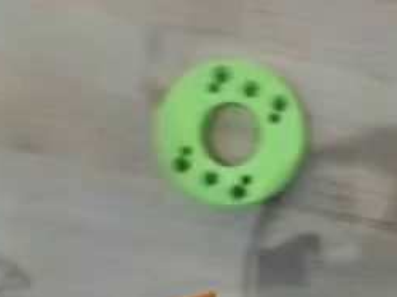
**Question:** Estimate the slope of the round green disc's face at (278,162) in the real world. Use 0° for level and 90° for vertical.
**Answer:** 1 degree

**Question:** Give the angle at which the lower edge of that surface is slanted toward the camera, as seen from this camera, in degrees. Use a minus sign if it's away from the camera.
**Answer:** 3

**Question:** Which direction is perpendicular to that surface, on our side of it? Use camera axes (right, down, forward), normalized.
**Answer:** [-0.25, -0.06, -0.97]

